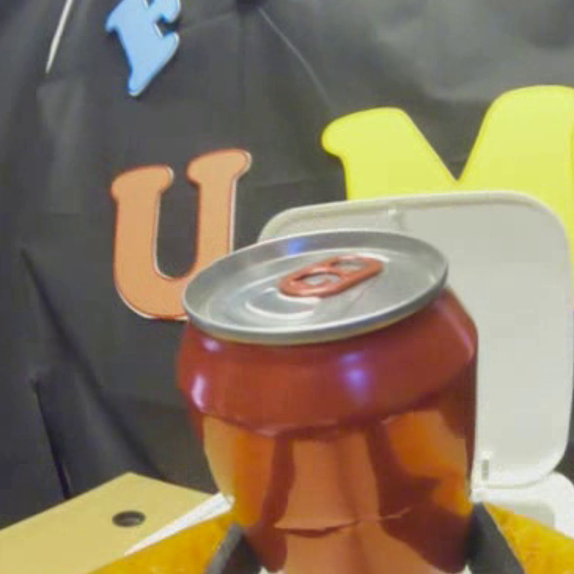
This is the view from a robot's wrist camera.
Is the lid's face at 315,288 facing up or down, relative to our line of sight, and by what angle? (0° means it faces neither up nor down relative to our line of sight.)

63° up.

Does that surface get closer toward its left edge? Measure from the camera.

No.

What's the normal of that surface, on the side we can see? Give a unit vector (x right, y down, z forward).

(-0.18, -0.88, -0.43)

